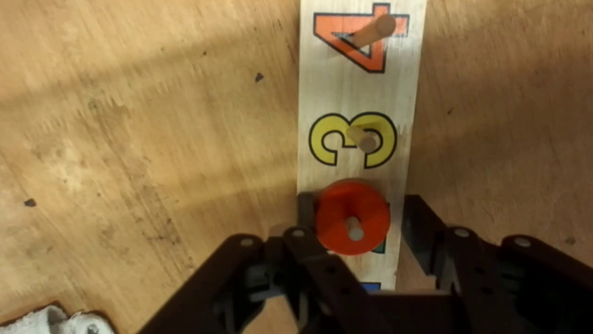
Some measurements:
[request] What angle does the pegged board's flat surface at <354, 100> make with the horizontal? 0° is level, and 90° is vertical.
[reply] 1°
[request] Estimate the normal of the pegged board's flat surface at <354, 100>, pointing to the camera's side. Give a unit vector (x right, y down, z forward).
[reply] x=-0.04, y=0.26, z=-0.97
